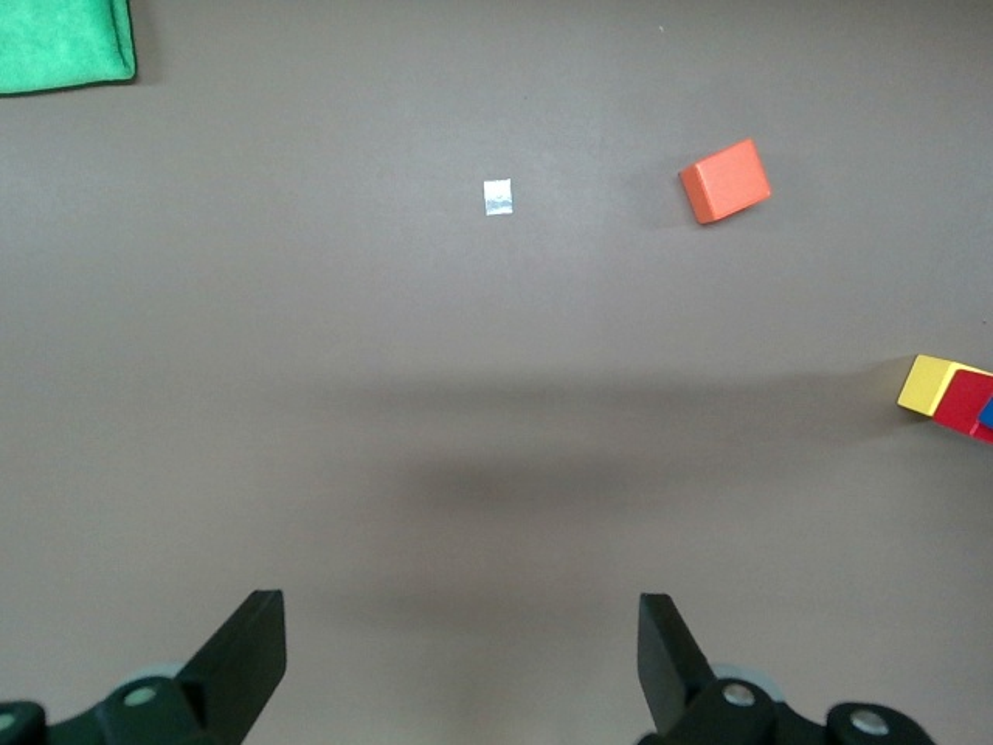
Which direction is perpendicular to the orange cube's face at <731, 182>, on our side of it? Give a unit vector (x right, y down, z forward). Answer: [-0.08, 0.21, -0.98]
